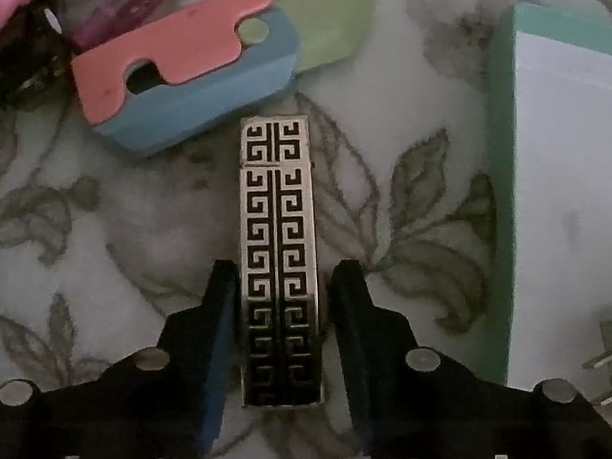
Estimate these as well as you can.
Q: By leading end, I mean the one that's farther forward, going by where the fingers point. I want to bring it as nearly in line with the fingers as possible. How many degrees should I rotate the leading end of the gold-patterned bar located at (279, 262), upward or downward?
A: Turn it downward by 53 degrees
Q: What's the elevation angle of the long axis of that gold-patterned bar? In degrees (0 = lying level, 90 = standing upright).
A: 1 degree
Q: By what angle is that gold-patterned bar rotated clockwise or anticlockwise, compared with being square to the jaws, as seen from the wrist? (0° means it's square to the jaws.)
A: Anticlockwise by 2 degrees
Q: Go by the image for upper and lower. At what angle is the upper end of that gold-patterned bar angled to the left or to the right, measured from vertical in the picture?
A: To the left by 2 degrees
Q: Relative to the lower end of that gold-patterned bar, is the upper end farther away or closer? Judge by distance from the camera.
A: Farther away
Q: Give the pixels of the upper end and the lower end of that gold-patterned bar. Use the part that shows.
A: (275, 116) and (283, 407)
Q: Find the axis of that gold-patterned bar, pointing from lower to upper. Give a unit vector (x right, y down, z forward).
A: (-0.04, -0.98, 0.21)
